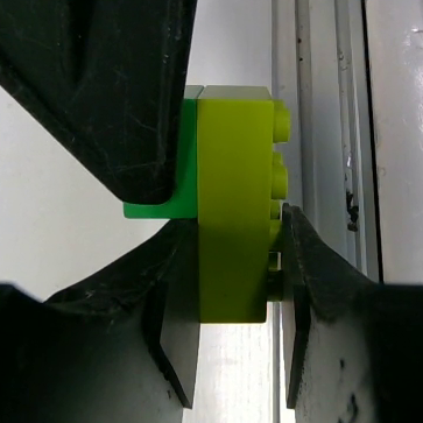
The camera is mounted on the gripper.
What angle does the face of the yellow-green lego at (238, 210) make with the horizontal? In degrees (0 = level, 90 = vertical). 29 degrees
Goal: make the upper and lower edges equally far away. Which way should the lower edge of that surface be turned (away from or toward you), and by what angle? turn it toward me by 21 degrees
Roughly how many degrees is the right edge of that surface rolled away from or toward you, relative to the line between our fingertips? away from me by 4 degrees
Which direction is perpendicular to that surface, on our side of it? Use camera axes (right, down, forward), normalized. [-0.05, 0.36, -0.93]
